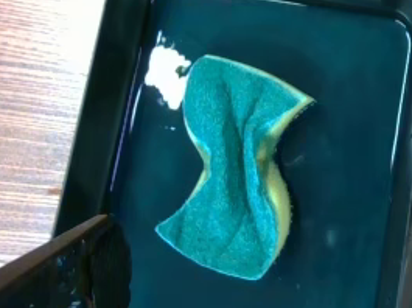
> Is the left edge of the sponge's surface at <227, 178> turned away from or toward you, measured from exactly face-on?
away
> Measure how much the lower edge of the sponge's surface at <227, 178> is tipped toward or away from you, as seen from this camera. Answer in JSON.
{"direction": "away", "degrees": 5}
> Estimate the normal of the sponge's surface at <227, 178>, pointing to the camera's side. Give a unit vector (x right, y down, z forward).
x=-0.30, y=0.04, z=-0.95
